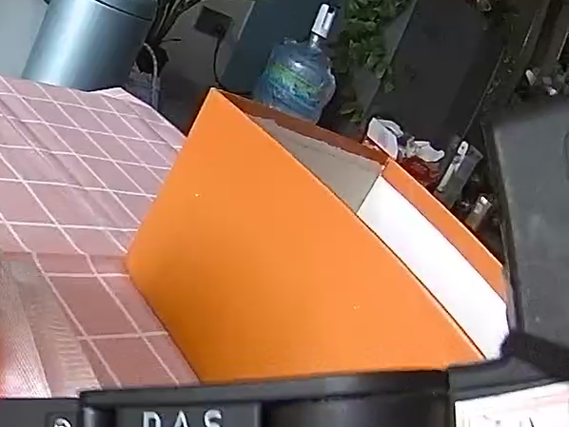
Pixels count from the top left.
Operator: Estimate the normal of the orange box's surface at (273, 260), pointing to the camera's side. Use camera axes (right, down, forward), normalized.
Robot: [-0.58, -0.10, -0.81]
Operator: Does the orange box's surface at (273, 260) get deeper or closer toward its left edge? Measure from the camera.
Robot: deeper
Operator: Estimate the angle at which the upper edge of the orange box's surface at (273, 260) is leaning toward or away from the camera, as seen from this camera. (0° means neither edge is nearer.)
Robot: away by 4°
